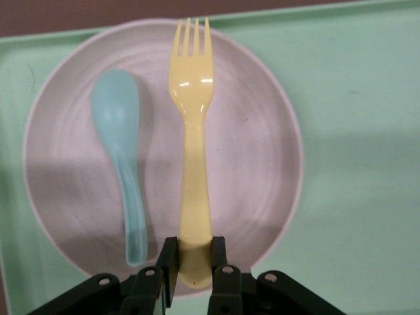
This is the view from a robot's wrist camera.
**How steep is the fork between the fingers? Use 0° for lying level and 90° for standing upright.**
9°

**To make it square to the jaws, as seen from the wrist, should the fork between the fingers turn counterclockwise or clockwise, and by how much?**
Turn it 1° clockwise

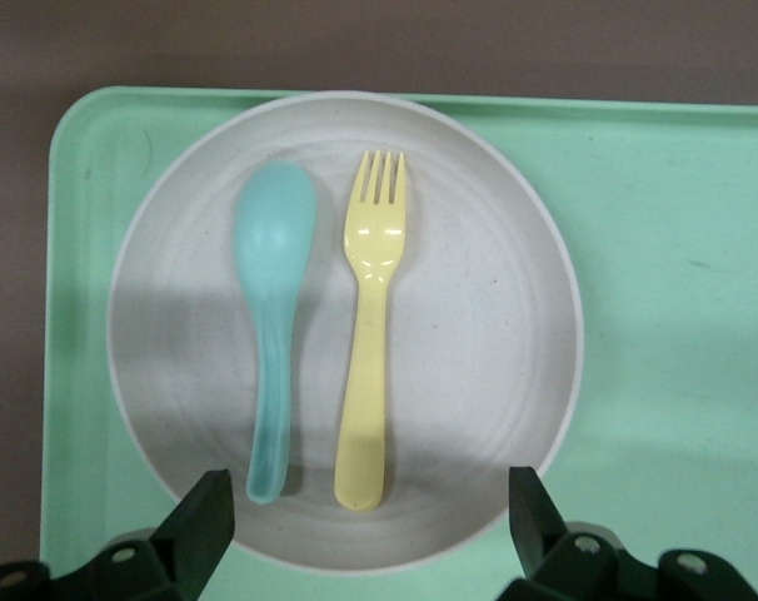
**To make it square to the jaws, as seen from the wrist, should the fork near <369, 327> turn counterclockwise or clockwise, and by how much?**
Turn it 4° counterclockwise

